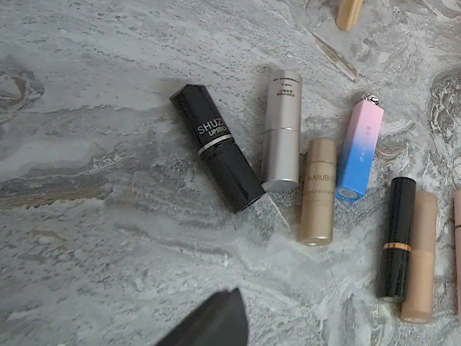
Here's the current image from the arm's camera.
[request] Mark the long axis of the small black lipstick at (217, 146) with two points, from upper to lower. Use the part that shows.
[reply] (183, 86) and (251, 204)
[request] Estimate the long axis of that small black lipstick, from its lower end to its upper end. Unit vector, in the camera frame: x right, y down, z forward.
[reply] [-0.51, -0.85, 0.13]
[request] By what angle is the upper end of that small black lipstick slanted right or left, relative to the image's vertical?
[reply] left by 30 degrees
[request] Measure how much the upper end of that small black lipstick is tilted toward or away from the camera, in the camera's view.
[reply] away from the camera by 11 degrees
